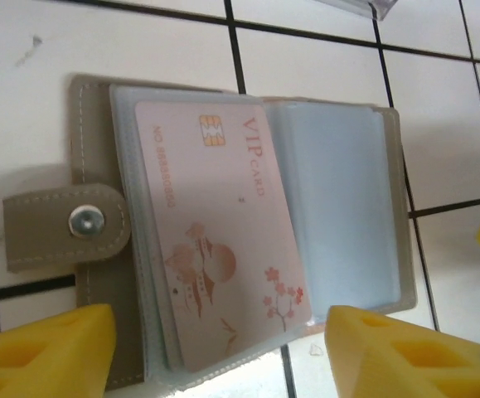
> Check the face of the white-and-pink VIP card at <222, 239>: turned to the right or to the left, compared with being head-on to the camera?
right
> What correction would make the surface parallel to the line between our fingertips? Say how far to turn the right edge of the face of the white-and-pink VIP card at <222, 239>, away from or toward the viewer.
turn it toward the viewer by 28 degrees
